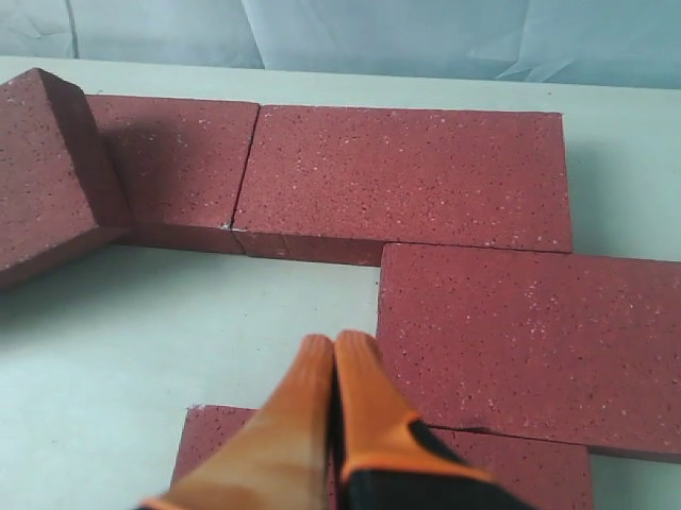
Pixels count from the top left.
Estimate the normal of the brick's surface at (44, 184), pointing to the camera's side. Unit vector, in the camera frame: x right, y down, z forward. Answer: (-0.14, 0.02, -0.99)
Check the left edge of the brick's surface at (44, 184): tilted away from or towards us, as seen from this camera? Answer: away from us
